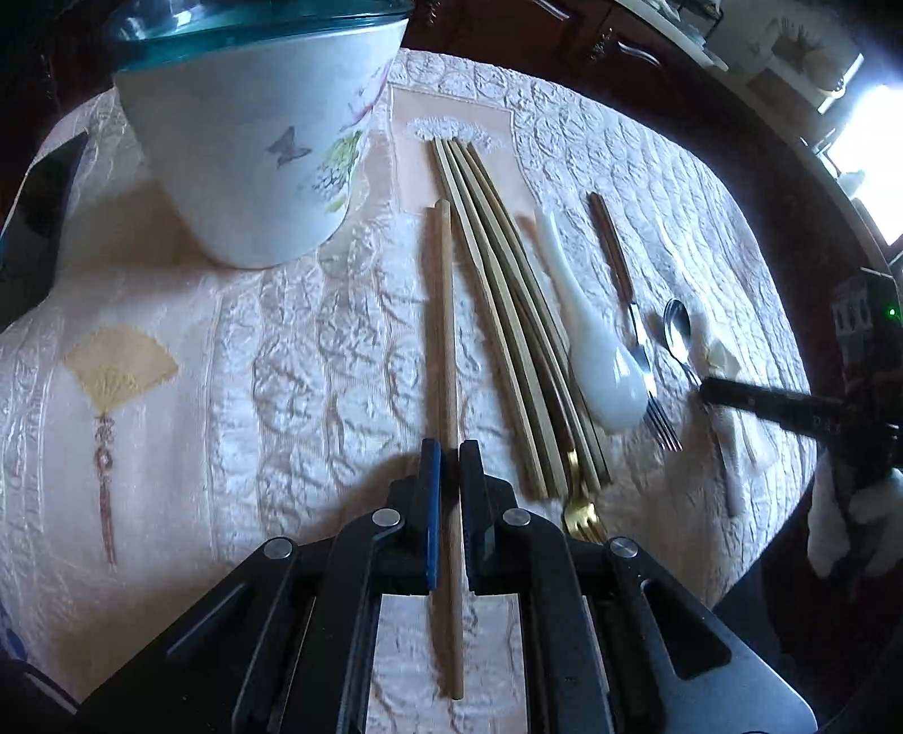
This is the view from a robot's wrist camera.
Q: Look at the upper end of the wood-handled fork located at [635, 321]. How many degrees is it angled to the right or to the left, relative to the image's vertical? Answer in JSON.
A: {"direction": "left", "degrees": 15}
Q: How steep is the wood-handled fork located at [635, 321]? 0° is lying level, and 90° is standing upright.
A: 0 deg.
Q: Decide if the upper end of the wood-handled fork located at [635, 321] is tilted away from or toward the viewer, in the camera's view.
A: Away.
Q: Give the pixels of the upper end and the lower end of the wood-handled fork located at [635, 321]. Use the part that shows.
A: [591, 192] and [661, 455]
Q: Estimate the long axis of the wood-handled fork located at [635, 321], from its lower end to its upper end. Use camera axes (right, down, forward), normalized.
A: [0.01, -0.91, 0.41]
